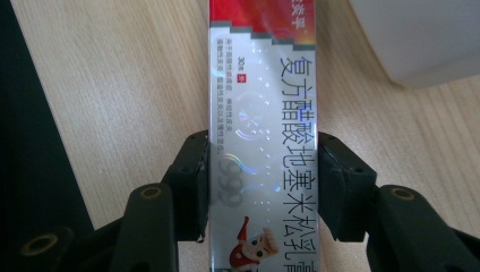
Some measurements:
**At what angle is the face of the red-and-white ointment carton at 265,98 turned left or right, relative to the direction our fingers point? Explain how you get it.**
Normal (right, down, forward): [-0.08, 0.00, -1.00]
Fingers: [-0.01, -0.31, 0.95]
Result: 5° left

